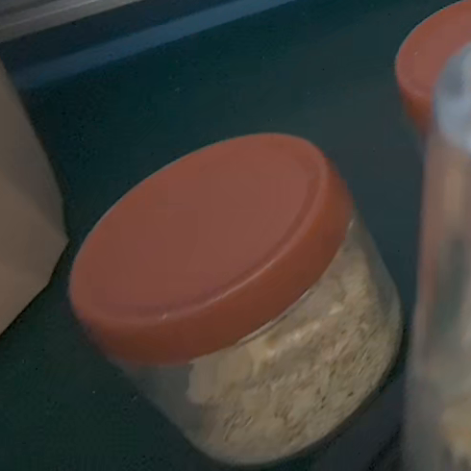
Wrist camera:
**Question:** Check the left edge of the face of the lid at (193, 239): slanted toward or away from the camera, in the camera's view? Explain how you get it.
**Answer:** Normal (right, down, forward): (-0.22, -0.70, -0.68)
Result: Away

